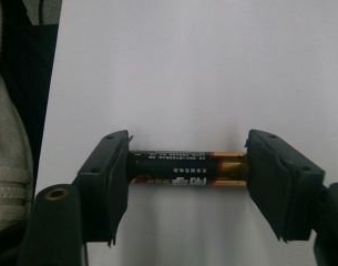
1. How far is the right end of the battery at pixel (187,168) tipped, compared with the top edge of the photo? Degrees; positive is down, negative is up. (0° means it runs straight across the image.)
2
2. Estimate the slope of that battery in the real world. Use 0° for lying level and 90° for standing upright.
0°
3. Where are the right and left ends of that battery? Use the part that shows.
(248,170) and (127,166)
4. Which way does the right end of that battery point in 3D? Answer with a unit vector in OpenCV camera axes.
[1.00, 0.03, -0.01]
